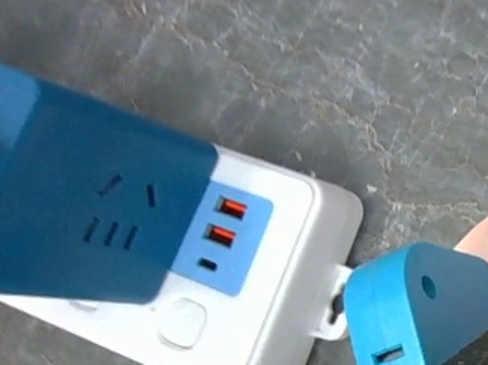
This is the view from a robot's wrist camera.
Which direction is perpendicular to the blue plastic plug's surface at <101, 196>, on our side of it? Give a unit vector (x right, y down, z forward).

x=0.66, y=0.31, z=-0.69

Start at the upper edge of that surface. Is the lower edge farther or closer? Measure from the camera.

Farther

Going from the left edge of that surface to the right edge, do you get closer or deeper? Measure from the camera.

Deeper

